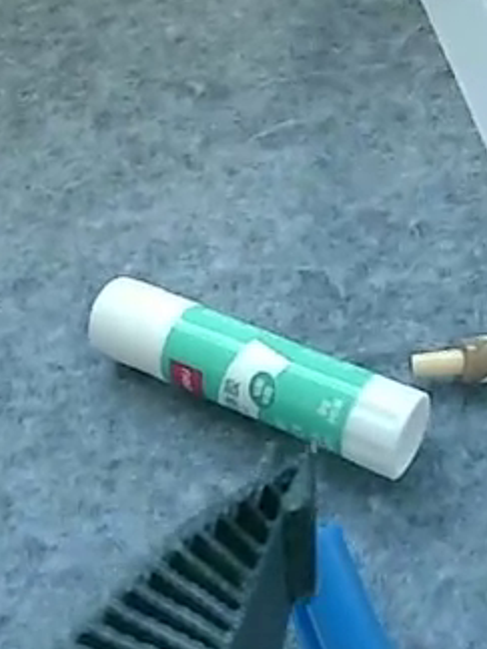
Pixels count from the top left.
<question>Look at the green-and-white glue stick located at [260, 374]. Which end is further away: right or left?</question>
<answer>Left</answer>
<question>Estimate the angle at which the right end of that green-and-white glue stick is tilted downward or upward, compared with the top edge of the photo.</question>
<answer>22° down</answer>
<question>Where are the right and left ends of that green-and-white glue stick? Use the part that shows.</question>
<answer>[421, 441] and [93, 306]</answer>
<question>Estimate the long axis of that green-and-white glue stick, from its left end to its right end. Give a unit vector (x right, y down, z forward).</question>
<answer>x=0.83, y=0.33, z=-0.46</answer>
